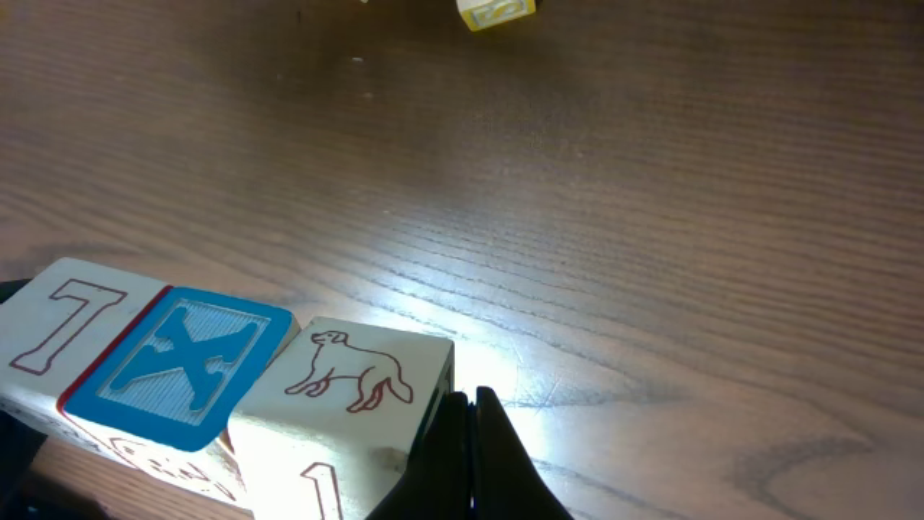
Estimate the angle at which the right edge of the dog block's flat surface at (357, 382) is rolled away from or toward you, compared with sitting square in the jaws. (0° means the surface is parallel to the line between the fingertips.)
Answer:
Toward by 1 degree.
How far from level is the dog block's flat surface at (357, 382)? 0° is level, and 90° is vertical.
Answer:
68 degrees.
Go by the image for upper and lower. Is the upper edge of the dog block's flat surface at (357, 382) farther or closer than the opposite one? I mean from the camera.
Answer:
Farther.
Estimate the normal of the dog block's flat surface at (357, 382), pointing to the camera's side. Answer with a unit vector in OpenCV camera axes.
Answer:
[0.00, -0.83, -0.55]
